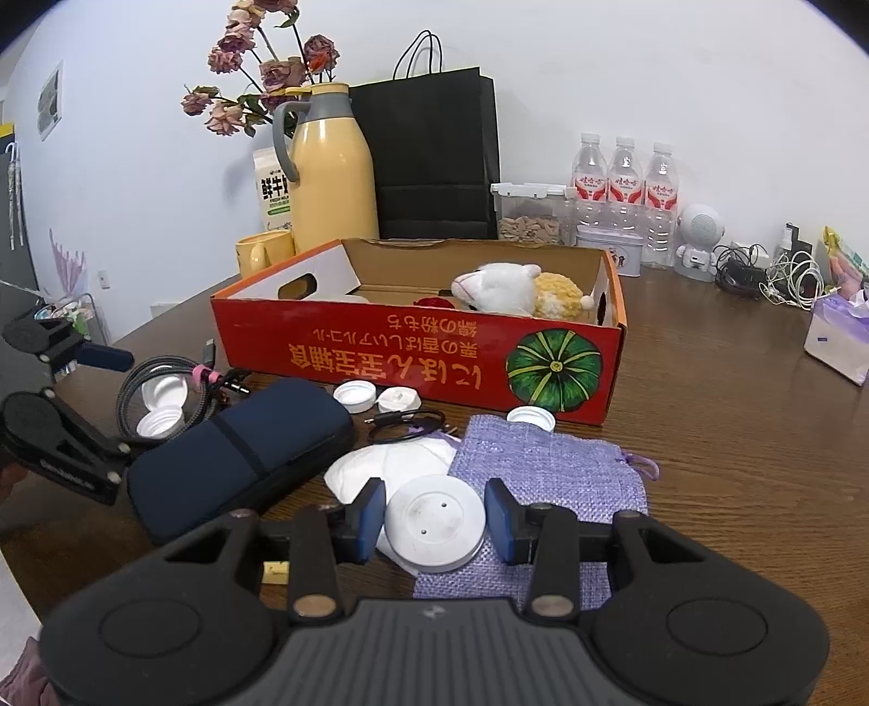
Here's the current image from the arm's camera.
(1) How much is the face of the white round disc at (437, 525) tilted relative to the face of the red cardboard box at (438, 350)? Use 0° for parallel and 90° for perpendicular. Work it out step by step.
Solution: Normal (right, down, forward): (-0.10, -0.66, -0.74)
Other normal: (-0.33, 0.47, -0.82)
Result: 71°
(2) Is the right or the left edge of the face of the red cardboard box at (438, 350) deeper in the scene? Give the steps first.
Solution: Normal (right, down, forward): (-0.33, 0.47, -0.82)
Result: The left edge
